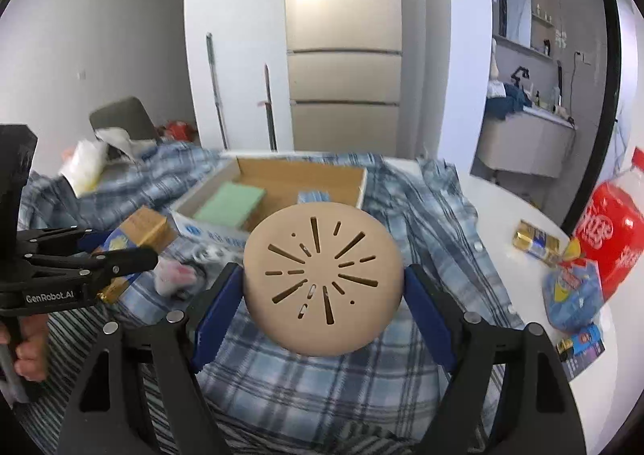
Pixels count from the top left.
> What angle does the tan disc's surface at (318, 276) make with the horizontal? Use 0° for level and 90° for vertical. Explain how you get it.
Normal (right, down, forward): [-0.04, -0.50, -0.87]
Up: [-0.01, -0.76, -0.65]
Result: 20 degrees.
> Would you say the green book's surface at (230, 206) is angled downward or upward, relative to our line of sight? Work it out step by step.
Normal (right, down, forward): [0.03, -0.71, -0.70]
Result: Up.
